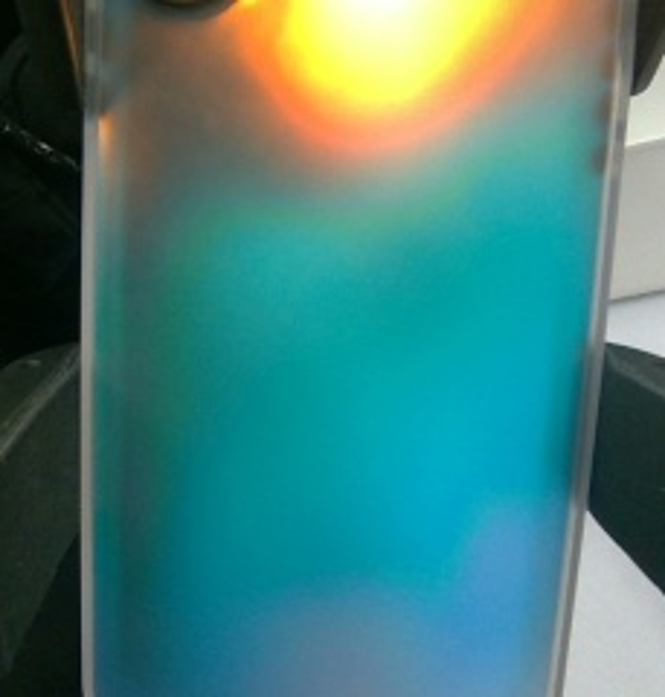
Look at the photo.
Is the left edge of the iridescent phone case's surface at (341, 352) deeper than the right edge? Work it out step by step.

Normal (right, down, forward): [0.13, 0.15, -0.98]
Result: no

